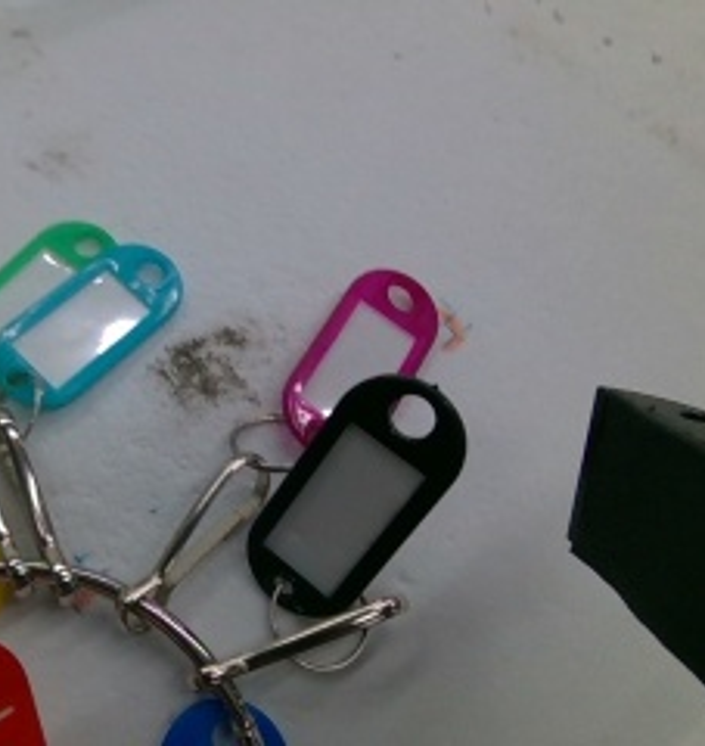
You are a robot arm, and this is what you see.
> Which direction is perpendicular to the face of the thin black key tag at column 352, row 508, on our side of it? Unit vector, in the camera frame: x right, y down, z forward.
[-0.23, 0.15, -0.96]
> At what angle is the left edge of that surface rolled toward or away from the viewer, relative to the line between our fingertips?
away by 27°
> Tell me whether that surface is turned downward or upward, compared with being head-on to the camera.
down
